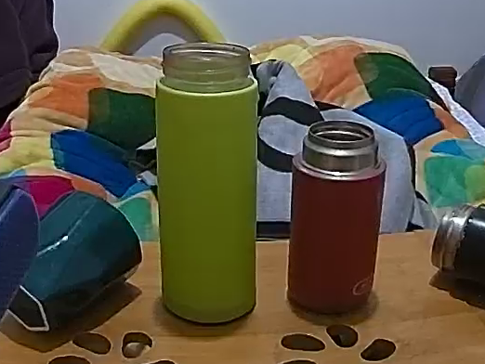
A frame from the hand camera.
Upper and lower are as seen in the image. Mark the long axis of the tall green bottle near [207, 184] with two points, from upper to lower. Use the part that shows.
[205, 43] and [212, 323]
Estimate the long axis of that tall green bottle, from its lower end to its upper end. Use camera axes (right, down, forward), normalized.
(0.00, -0.91, -0.41)
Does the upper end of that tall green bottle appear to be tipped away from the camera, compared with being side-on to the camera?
no
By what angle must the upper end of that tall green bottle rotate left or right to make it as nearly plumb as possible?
turn it 1 deg right
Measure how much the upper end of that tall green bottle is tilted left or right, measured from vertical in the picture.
1 deg left
